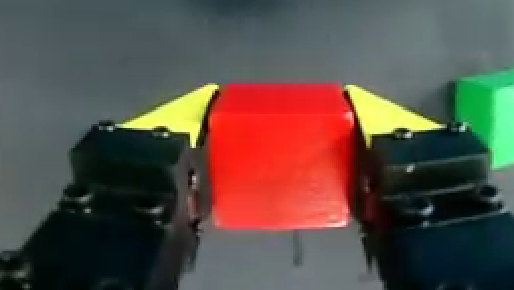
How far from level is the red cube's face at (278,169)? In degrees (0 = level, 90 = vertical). 2°
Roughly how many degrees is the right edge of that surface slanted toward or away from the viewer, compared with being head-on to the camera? 0°
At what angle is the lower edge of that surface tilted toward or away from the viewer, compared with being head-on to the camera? away by 22°
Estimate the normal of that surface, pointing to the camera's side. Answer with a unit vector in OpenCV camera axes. (-0.05, 0.32, -0.95)
